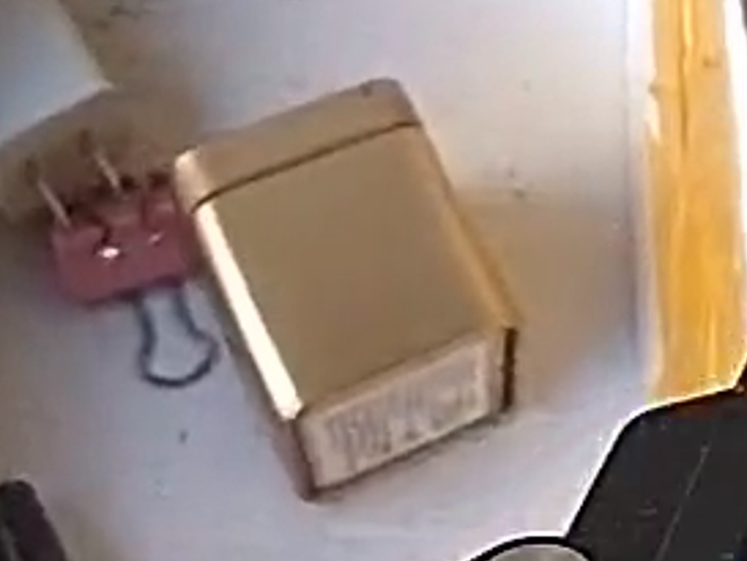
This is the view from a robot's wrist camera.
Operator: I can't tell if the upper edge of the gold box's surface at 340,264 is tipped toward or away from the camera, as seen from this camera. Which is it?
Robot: away
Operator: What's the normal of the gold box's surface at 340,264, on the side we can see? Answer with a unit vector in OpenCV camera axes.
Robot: [0.00, -0.37, -0.93]
